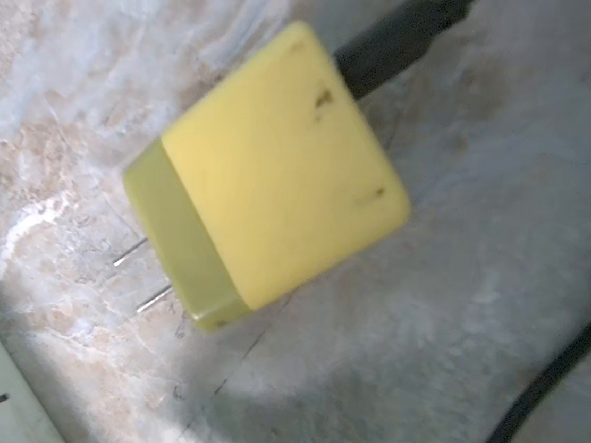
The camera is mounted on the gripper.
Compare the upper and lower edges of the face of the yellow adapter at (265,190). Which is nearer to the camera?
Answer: the lower edge
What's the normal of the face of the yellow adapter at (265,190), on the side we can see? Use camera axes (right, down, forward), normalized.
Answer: x=-0.04, y=-0.08, z=-1.00
